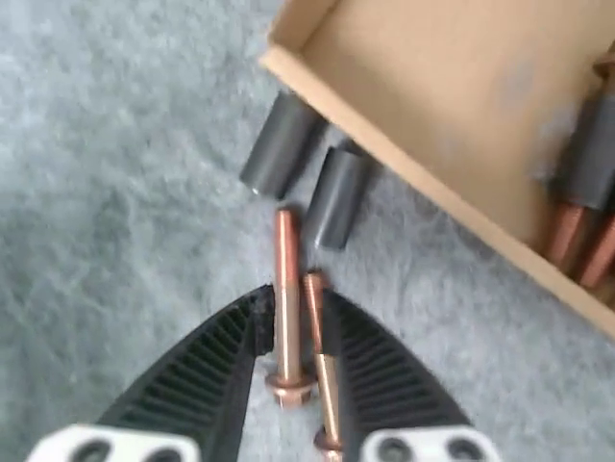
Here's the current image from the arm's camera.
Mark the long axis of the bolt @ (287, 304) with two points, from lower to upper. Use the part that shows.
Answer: (289, 407) and (284, 210)
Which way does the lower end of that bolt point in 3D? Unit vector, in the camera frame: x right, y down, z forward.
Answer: [0.02, 0.99, 0.15]
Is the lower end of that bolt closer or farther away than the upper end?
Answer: farther away
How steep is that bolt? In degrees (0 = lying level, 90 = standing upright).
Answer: 0°
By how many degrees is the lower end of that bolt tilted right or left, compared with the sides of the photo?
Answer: right by 1°
